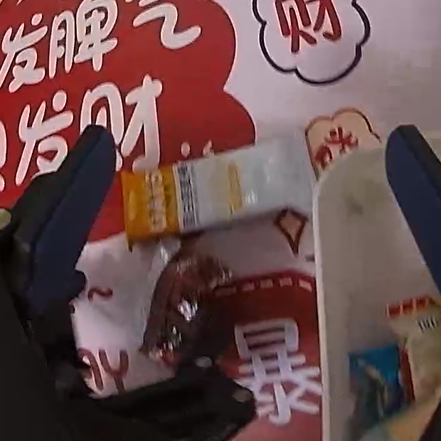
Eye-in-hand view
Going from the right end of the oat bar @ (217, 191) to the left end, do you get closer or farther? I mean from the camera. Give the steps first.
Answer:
Ends: left (119, 216); right (314, 160)
Axis, right to left (right, down, forward): [-0.93, 0.27, 0.26]
Result: farther
